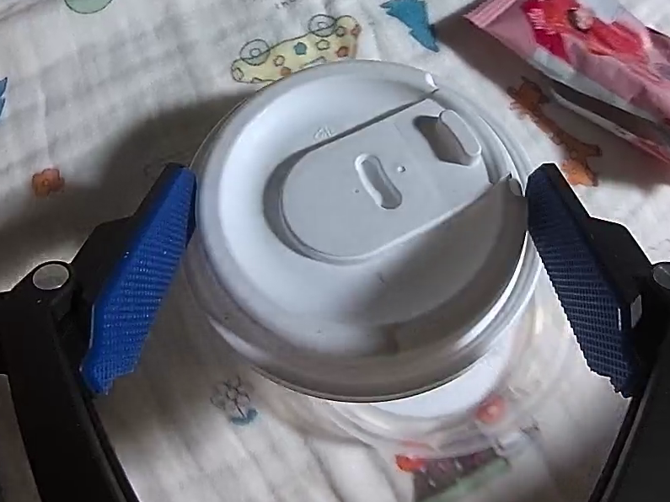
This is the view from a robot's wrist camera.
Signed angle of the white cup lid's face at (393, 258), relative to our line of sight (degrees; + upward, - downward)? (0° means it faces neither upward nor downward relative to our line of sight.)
11
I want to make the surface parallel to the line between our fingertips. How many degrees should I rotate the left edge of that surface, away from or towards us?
turn it away from us by 3 deg
